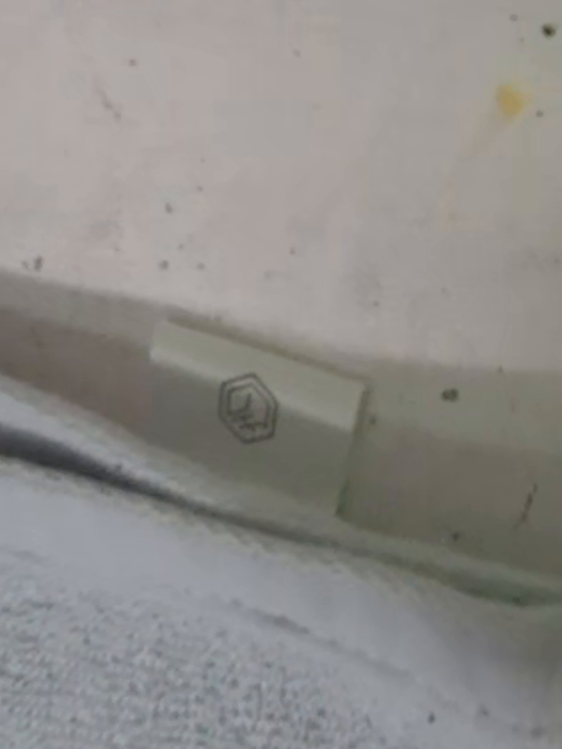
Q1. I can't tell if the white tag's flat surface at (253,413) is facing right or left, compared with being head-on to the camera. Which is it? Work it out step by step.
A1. Normal (right, down, forward): [-0.37, 0.08, -0.93]
Result: Left.

